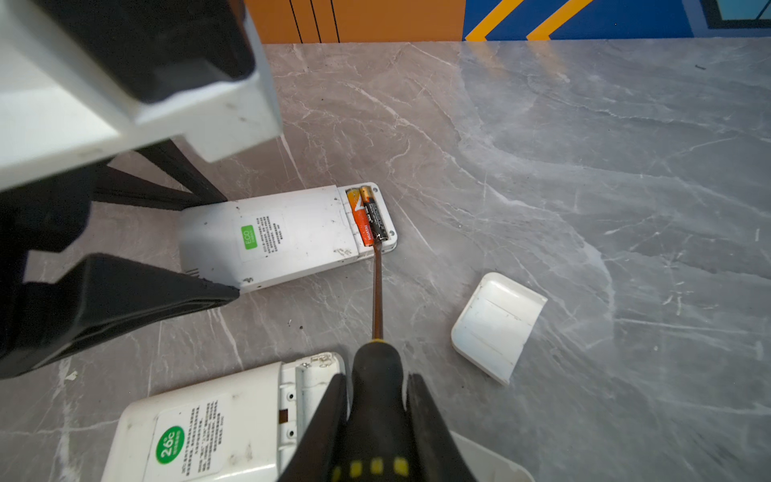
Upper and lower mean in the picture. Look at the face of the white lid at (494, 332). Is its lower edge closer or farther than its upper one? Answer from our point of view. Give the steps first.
Normal (right, down, forward): x=-0.07, y=-0.55, z=-0.83
Result: closer
